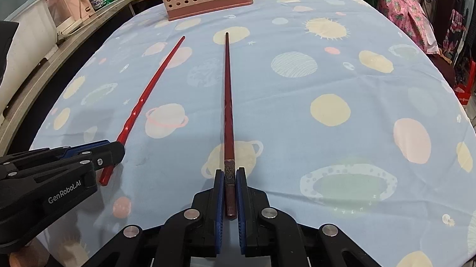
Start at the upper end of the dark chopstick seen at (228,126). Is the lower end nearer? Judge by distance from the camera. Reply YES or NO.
YES

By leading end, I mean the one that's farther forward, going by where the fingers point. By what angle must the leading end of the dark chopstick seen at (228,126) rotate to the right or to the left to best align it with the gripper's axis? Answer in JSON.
{"turn": "right", "degrees": 2}

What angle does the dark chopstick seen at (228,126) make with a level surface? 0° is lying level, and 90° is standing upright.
3°

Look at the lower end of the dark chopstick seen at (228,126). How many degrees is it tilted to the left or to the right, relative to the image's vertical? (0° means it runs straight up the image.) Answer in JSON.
{"direction": "right", "degrees": 1}

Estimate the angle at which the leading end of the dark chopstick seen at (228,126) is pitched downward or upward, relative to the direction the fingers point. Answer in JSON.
{"direction": "up", "degrees": 35}

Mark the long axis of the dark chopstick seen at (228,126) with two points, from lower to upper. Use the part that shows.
(230,219) and (226,32)

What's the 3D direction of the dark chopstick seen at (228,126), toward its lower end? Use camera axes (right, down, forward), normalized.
x=0.05, y=0.78, z=-0.63

